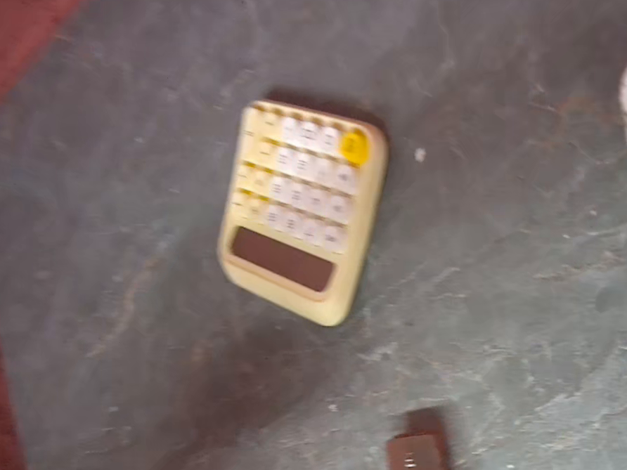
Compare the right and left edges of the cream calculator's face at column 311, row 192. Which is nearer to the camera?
right

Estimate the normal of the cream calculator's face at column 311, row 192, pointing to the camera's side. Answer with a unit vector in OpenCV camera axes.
[-0.66, -0.09, -0.74]

